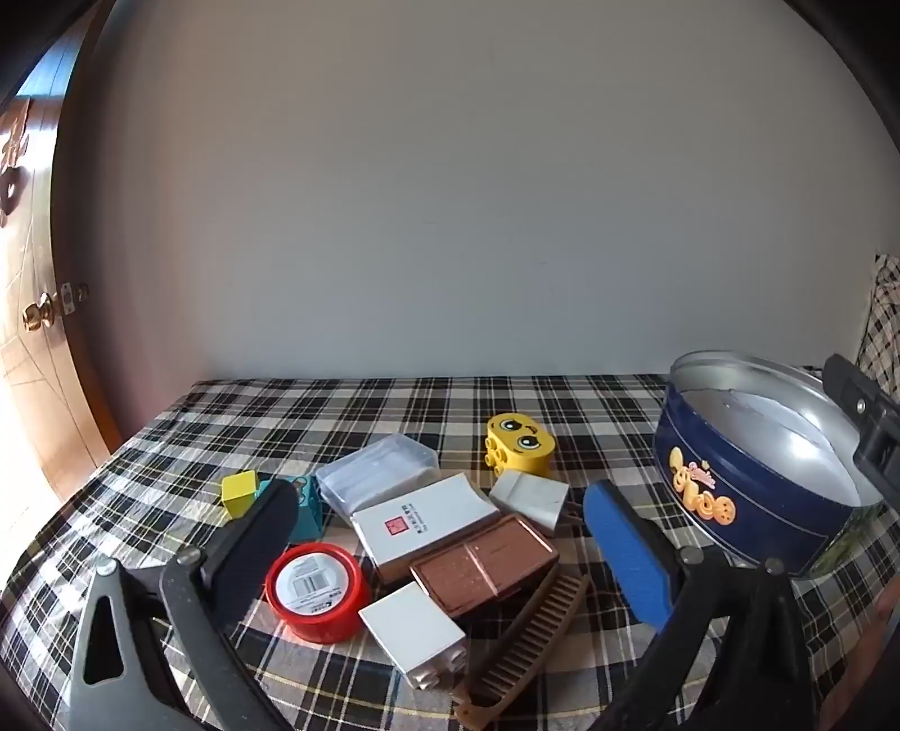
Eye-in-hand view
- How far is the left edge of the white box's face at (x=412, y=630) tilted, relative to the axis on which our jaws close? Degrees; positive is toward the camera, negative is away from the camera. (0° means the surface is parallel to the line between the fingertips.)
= -4
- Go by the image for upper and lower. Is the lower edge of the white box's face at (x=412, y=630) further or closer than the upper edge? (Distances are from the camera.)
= Closer.
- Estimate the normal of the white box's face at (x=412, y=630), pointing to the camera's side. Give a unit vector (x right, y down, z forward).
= [-0.04, -0.92, -0.40]
